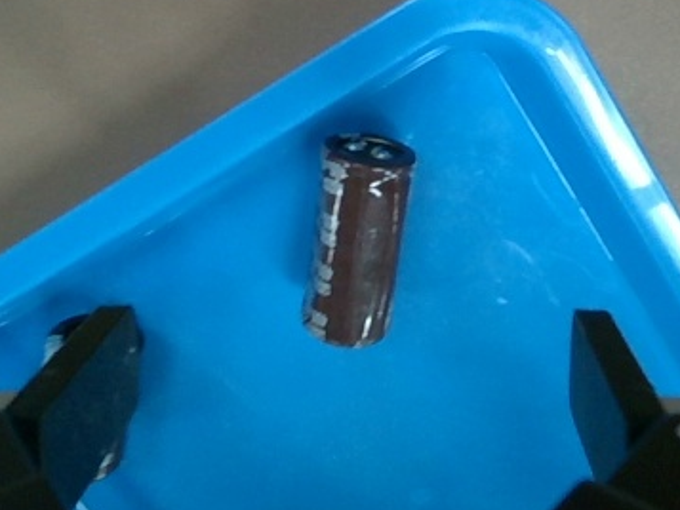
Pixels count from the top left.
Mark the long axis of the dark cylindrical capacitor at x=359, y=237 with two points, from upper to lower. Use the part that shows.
x=372, y=135 and x=344, y=345
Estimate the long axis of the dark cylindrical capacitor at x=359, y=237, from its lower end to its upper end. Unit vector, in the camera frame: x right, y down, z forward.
[0.11, -0.89, -0.44]
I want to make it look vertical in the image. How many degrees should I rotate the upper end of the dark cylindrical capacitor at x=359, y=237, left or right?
turn it 8° left
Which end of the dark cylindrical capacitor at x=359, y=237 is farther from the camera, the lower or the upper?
the lower end
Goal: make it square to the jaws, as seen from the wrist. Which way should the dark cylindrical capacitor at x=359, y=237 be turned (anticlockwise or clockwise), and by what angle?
turn it 9° anticlockwise
